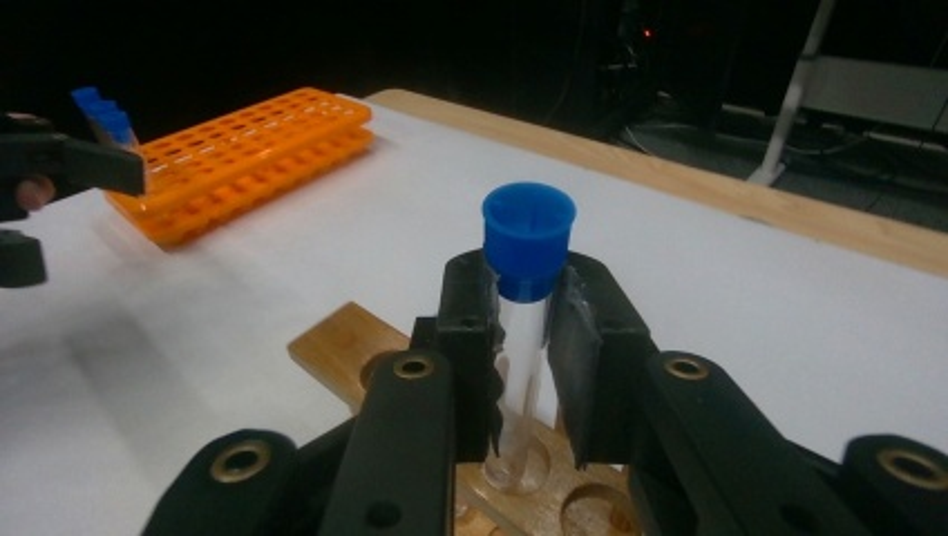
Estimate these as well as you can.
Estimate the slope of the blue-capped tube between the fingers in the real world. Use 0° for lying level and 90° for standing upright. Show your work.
Ends: lower x=513, y=491; upper x=528, y=183
Axis, upper to lower (right, down, forward): [0.03, 0.78, 0.62]
Up: [-0.06, -0.77, -0.63]
Result: 88°

